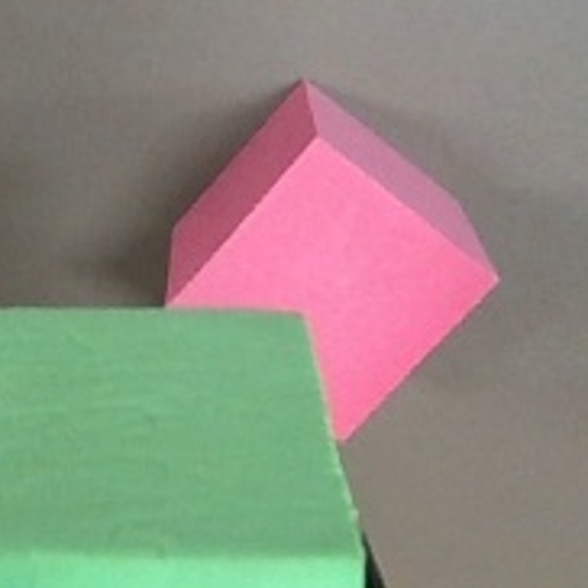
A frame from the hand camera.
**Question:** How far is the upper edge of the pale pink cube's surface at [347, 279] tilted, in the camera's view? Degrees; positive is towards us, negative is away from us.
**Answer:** 21

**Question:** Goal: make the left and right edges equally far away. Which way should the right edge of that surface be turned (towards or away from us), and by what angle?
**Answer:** turn it 5 degrees towards us

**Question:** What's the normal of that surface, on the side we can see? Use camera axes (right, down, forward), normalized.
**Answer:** x=0.03, y=0.37, z=-0.93

